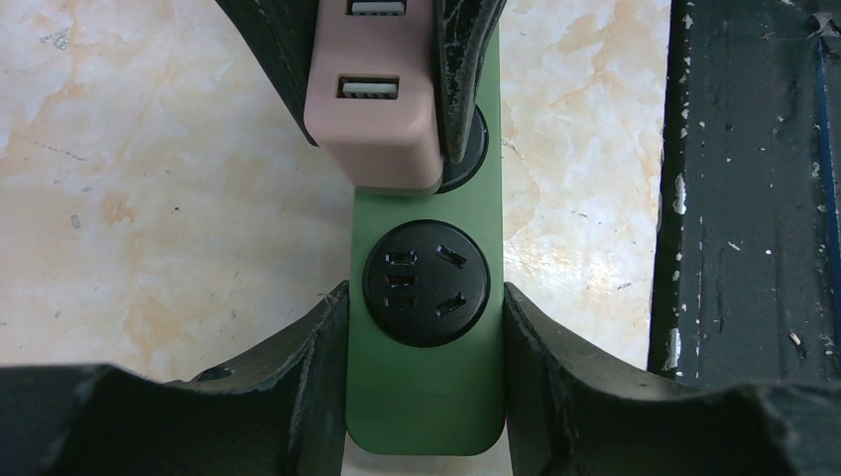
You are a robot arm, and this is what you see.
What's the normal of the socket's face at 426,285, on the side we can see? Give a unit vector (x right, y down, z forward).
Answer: [-0.03, -0.25, -0.97]
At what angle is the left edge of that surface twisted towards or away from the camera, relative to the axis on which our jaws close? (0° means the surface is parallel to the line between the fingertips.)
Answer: away by 1°
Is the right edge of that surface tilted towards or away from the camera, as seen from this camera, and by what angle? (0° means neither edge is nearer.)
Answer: towards by 1°
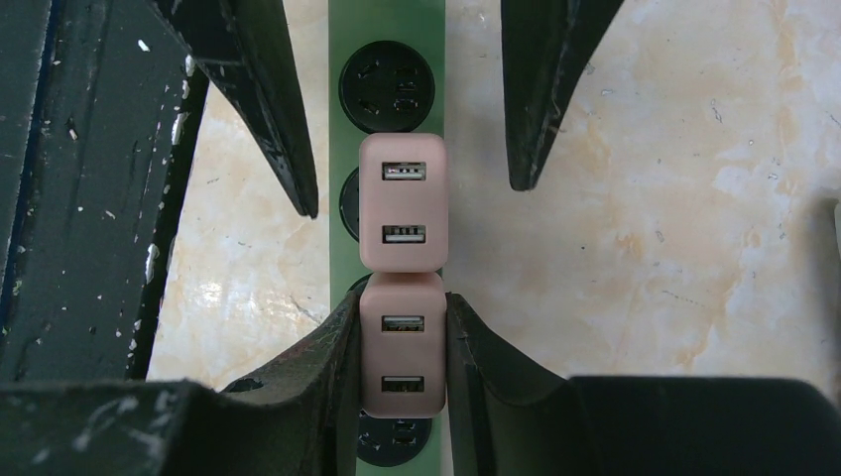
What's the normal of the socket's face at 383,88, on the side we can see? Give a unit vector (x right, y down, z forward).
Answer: [0.01, 0.03, -1.00]
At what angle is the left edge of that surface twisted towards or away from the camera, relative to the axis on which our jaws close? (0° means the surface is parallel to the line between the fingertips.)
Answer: 0°
